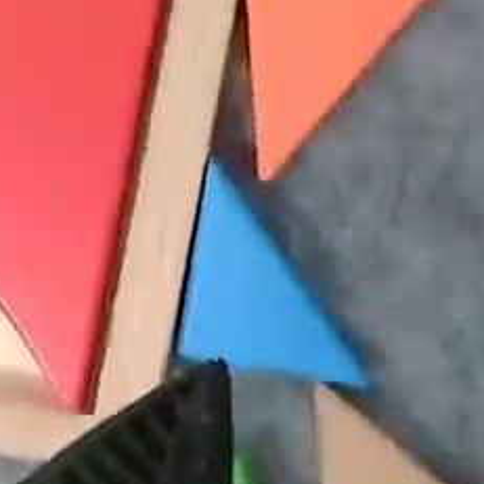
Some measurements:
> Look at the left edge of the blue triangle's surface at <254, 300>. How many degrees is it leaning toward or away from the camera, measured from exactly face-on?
away by 2°
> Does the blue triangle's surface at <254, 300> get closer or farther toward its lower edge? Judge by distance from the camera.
farther
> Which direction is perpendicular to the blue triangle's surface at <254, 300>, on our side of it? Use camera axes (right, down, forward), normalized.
(-0.05, 0.12, -0.99)
